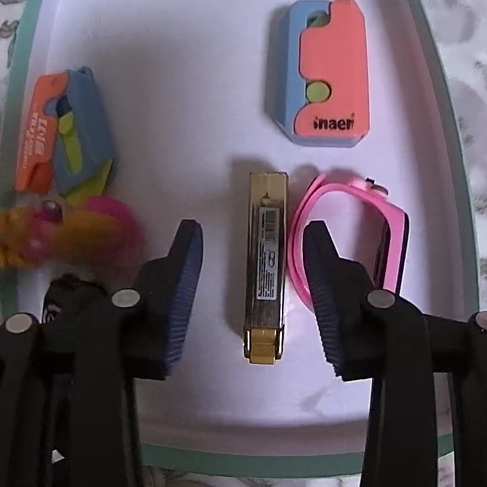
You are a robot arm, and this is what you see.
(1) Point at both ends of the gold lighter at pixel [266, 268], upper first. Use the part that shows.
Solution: [269, 172] and [262, 364]
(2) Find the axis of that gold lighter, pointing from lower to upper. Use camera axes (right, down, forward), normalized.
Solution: x=0.04, y=-1.00, z=-0.05
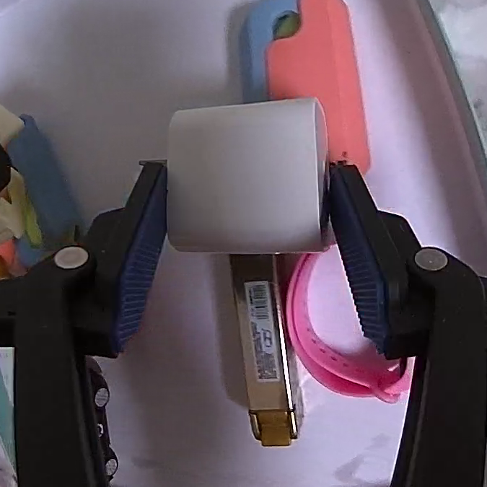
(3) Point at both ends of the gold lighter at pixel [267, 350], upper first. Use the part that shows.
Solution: [252, 252] and [282, 446]
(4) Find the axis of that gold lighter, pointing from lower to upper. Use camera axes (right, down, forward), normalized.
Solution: x=-0.14, y=-0.98, z=-0.11
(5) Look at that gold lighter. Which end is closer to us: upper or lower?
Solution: The upper end
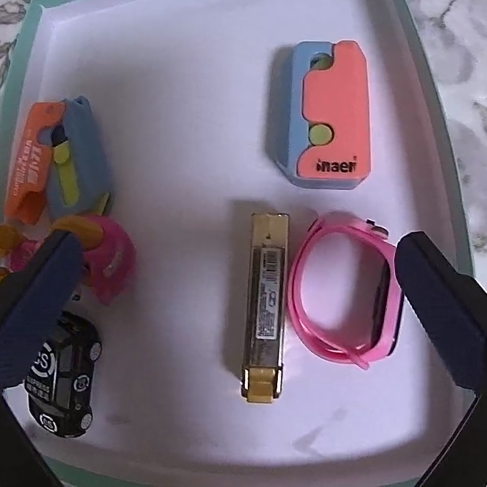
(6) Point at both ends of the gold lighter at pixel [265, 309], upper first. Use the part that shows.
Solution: [269, 212] and [260, 404]
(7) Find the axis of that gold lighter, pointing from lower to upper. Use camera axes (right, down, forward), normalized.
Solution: x=0.04, y=-1.00, z=0.06
